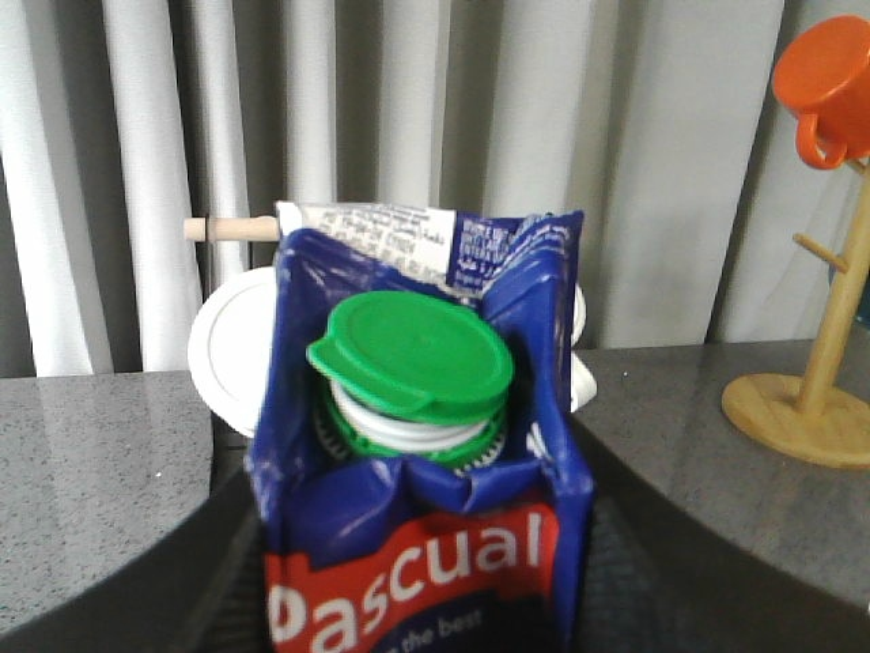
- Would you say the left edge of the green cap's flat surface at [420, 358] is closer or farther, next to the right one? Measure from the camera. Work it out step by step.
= Normal (right, down, forward): x=0.21, y=-0.81, z=-0.55
Result: closer
